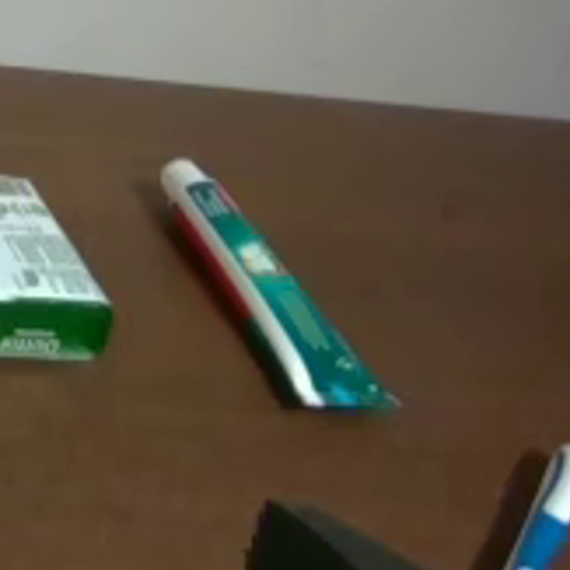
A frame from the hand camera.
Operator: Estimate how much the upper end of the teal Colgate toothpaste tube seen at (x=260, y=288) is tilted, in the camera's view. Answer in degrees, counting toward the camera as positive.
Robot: -41
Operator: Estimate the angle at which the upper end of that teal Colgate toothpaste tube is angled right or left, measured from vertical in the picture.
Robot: left by 36°
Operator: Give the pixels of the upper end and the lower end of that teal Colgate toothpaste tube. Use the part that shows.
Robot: (x=170, y=163) and (x=358, y=425)
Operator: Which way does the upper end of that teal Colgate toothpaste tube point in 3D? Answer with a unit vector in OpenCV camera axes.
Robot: x=-0.42, y=-0.64, z=0.64
